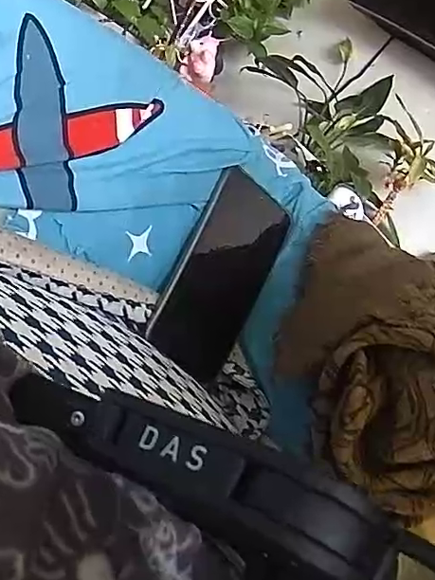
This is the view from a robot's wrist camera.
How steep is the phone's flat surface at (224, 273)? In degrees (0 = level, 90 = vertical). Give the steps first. Normal (right, down, forward): [0.54, 0.08, -0.84]
Up: [0.69, -0.69, -0.23]
Result: 60 deg
